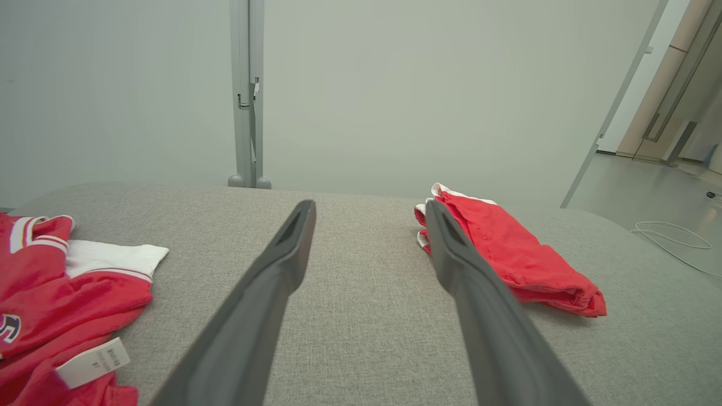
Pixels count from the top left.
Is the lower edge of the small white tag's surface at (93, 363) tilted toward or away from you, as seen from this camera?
away from me

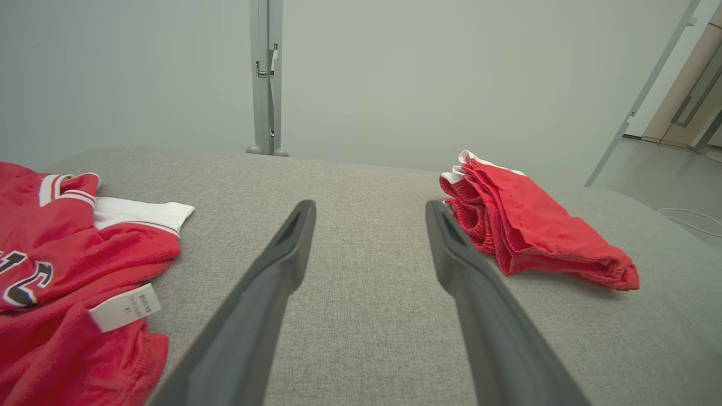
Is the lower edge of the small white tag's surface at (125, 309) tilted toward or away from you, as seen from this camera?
away from me

